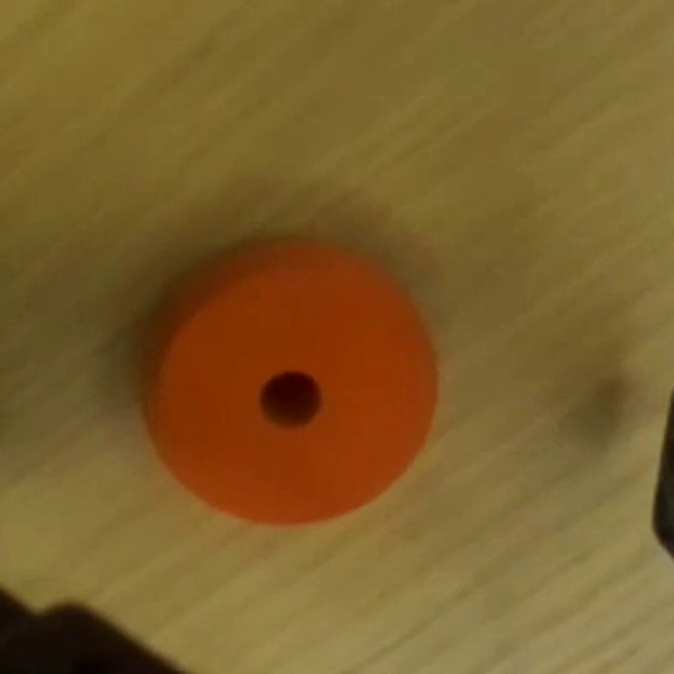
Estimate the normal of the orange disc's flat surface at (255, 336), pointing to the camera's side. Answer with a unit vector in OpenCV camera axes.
[0.19, 0.39, -0.90]
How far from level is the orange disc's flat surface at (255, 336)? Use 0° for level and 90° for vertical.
1 degree.
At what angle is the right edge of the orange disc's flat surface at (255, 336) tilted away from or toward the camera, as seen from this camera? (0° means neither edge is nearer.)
8 degrees away.
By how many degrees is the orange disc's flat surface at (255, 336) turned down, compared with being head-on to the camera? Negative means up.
23
